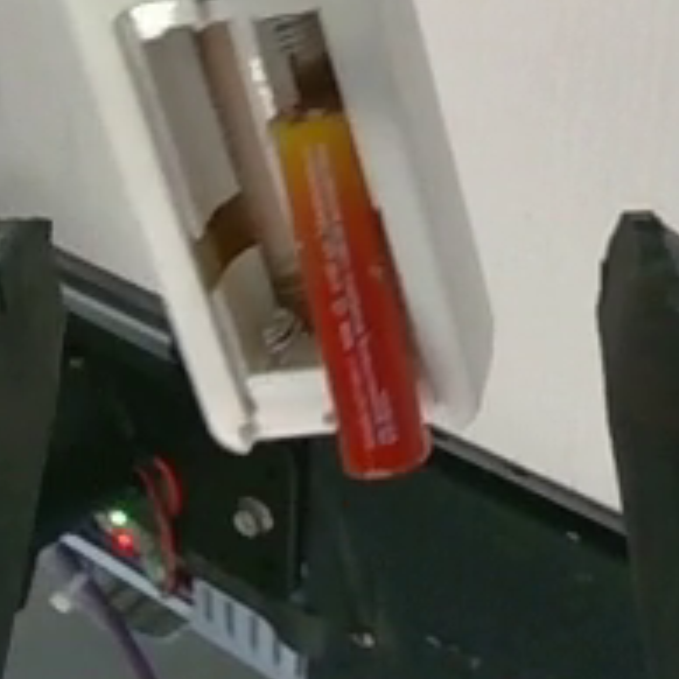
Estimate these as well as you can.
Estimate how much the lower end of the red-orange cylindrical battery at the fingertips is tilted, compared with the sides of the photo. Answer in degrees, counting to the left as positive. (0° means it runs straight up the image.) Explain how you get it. Ends: lower (x=396, y=475); upper (x=306, y=111)
Result: -14
